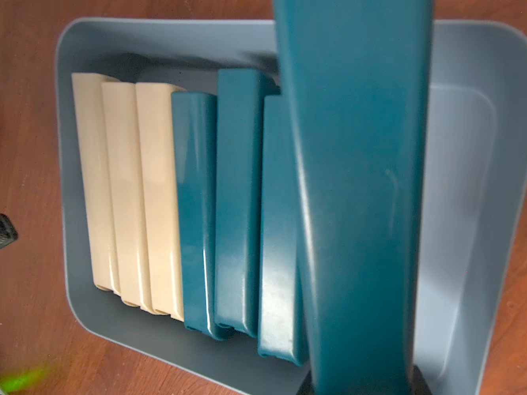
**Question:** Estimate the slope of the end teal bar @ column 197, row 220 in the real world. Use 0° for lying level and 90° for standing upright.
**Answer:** 1°

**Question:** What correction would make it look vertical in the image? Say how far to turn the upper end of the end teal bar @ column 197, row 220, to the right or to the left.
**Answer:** turn it 1° to the right

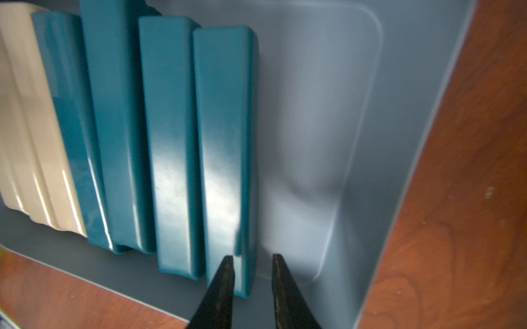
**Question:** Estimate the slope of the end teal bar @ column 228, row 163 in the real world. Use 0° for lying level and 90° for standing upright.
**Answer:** 0°

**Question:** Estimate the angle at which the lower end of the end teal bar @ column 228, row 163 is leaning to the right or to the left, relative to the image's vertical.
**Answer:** 2° to the right

